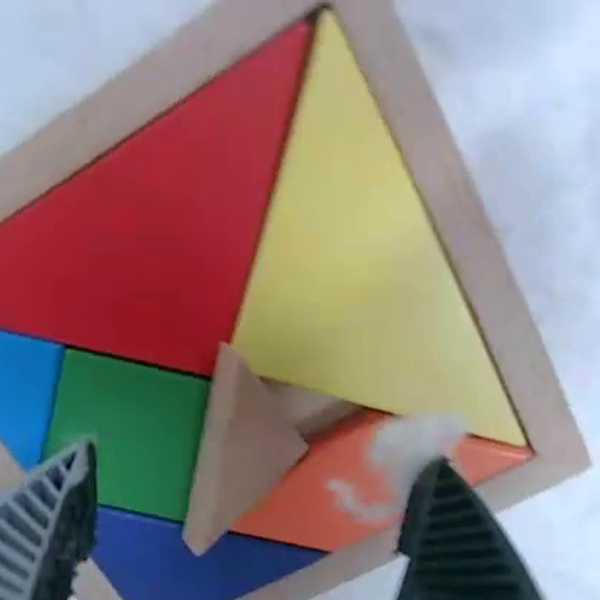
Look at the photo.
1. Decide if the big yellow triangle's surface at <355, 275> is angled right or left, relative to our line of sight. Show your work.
Normal (right, down, forward): [0.26, 0.25, -0.93]
Result: right
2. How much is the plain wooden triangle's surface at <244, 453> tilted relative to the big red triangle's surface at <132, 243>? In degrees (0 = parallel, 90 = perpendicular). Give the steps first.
Normal (right, down, forward): [0.48, 0.23, -0.85]
Other normal: [0.22, 0.25, -0.94]
Result: 16 deg
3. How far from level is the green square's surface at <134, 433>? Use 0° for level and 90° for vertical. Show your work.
Normal (right, down, forward): [0.20, 0.28, -0.94]
Up: [0.22, 0.27, -0.94]
Result: 1 deg
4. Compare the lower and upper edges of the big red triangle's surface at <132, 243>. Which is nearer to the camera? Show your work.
Normal (right, down, forward): [0.22, 0.25, -0.94]
Result: upper
